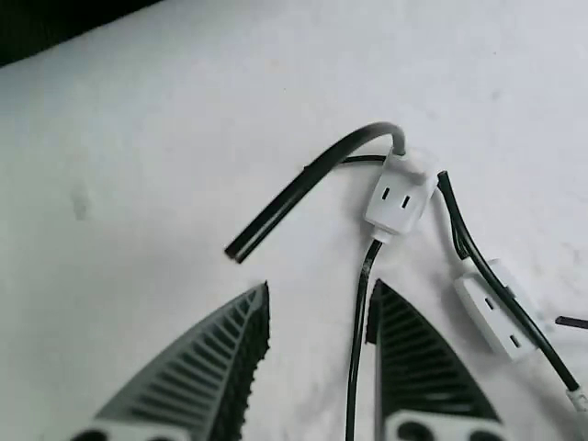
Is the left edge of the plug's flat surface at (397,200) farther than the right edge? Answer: Yes
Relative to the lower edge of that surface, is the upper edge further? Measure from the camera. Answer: Yes
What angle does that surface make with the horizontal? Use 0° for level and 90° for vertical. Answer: 25°
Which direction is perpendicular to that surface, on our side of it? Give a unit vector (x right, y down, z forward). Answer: (-0.54, -0.25, -0.80)
